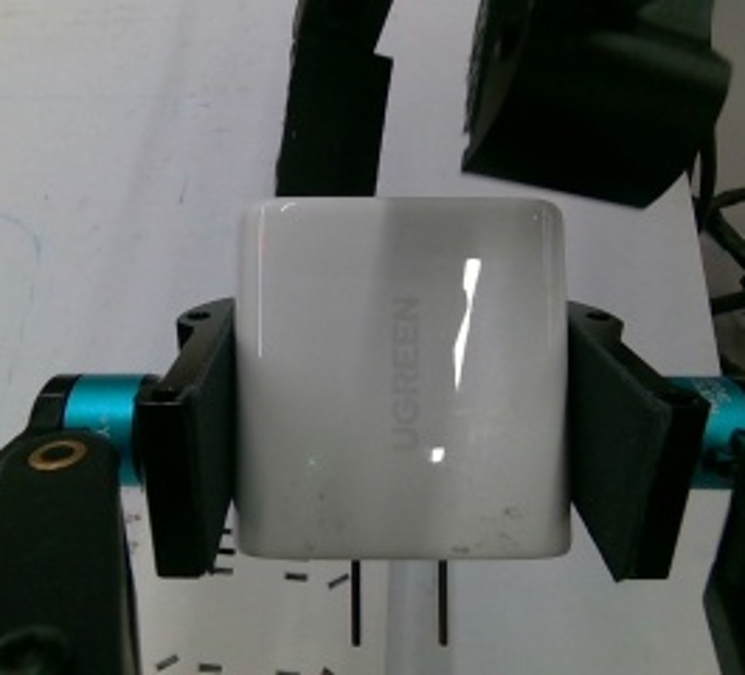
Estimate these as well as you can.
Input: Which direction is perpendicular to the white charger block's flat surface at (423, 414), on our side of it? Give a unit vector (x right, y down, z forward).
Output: (0.05, -0.01, -1.00)
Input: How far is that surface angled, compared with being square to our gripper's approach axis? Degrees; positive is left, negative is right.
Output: 0
